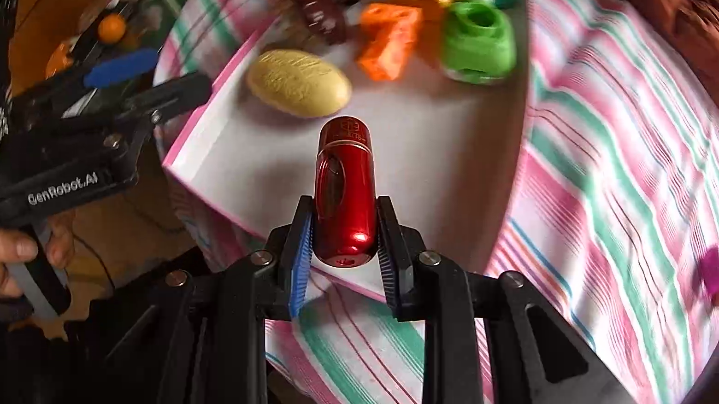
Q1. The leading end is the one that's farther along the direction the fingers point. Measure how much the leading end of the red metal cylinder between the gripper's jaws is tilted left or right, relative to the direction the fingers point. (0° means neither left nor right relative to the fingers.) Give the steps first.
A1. Ends: upper (345, 116); lower (346, 267)
Axis, lower to upper (right, down, forward): [-0.03, -0.91, 0.42]
Fingers: [-0.05, -0.50, 0.87]
Result: 0 deg

